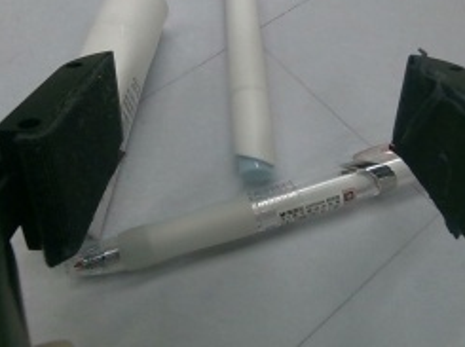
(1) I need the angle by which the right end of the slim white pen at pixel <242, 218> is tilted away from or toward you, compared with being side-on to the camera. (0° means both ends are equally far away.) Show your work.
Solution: Ends: right <409, 168>; left <69, 269>
Axis, left to right (right, down, forward): (0.96, -0.28, 0.05)
Result: away from me by 3 deg
